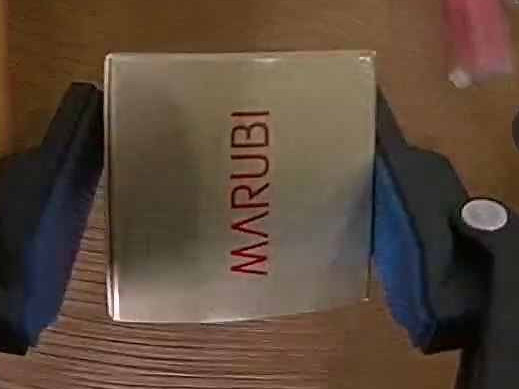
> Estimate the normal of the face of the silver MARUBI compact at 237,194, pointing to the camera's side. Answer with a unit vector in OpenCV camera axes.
(0.10, 0.21, -0.97)
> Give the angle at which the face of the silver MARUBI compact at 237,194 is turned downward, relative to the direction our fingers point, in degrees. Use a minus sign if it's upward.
-28
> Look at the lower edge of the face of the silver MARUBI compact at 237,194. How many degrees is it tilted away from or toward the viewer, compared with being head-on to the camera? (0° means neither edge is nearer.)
away by 12°
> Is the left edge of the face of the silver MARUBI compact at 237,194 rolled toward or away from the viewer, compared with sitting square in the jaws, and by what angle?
toward by 2°
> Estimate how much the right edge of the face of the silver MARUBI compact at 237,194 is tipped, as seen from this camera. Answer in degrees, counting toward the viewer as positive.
-4
